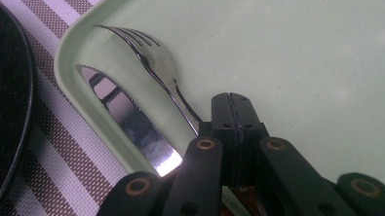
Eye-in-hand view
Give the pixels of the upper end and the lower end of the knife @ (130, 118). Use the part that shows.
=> (83, 62) and (173, 170)
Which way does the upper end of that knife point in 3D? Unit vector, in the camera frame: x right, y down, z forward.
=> [-0.67, -0.69, 0.30]
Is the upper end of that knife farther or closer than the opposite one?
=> farther
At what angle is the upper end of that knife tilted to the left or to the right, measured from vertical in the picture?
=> left by 40 deg
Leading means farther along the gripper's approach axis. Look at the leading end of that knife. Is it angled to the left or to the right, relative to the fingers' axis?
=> left
